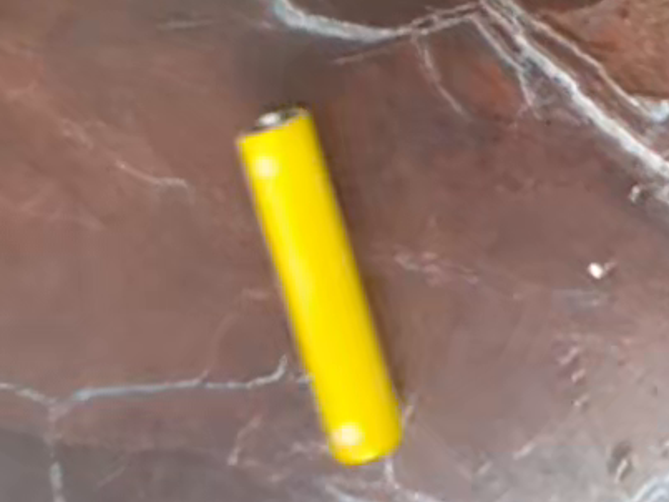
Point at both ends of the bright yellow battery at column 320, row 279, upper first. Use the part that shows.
column 270, row 114 and column 374, row 460
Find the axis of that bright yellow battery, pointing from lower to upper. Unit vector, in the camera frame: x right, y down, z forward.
(-0.31, -0.90, -0.29)
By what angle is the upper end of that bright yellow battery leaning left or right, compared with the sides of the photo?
Left by 17 deg.
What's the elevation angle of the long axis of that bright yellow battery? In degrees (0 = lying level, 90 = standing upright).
2 deg.
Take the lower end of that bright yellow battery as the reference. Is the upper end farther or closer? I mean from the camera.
Closer.
